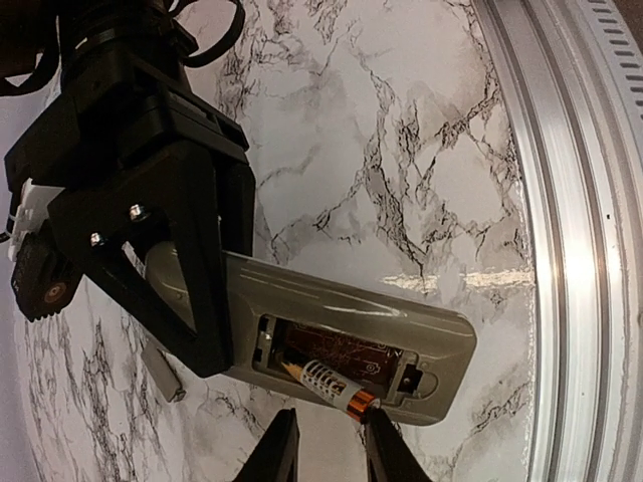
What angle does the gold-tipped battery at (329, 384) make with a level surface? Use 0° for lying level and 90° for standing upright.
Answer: 14°.
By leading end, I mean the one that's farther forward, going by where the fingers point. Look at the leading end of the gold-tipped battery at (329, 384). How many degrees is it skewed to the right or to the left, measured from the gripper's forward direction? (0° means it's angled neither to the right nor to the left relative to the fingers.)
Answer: To the left by 51°.
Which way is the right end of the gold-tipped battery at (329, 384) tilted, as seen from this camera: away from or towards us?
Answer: Towards us.
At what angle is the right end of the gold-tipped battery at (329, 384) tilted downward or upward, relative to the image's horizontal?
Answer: Downward by 30°.
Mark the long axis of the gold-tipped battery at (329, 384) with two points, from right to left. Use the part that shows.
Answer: (376, 410) and (282, 357)
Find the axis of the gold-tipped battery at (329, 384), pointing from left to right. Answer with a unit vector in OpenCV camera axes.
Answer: (0.77, 0.24, -0.60)
